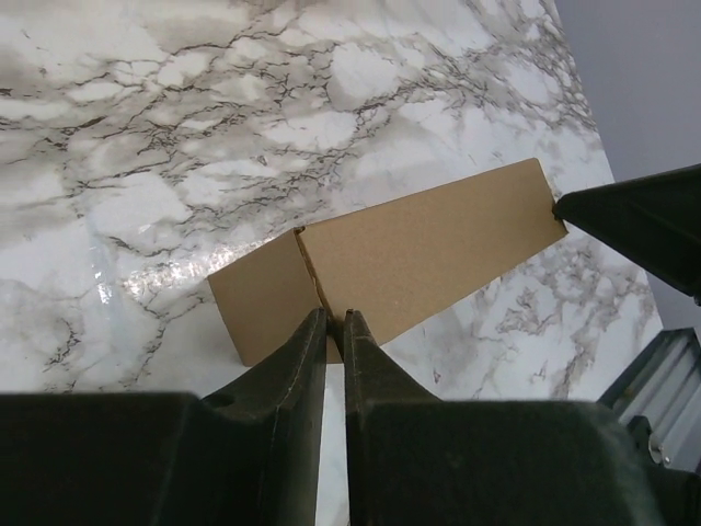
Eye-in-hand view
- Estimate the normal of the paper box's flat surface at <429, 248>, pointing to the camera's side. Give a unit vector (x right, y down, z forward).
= x=0.56, y=-0.25, z=-0.79
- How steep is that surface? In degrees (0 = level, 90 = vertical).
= 3 degrees
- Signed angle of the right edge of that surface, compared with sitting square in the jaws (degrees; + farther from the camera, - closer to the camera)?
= 34
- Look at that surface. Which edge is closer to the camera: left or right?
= the left edge
